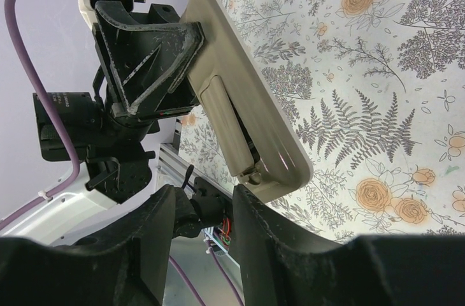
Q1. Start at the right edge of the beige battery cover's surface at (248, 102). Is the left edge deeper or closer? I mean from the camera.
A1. Deeper

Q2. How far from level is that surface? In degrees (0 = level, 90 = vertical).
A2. 25 deg

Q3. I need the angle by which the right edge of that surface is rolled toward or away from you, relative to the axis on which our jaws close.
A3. Toward me by 30 deg

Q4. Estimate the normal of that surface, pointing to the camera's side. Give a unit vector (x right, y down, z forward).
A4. x=-0.42, y=0.04, z=-0.91

